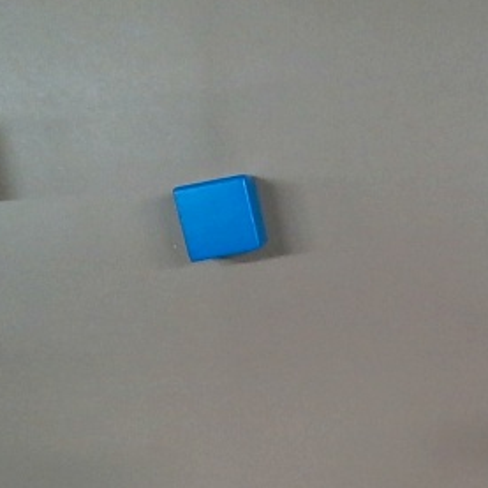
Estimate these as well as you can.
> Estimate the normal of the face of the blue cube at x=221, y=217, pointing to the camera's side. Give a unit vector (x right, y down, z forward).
[-0.18, 0.09, -0.98]
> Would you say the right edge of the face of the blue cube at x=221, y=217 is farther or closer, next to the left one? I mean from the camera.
Closer
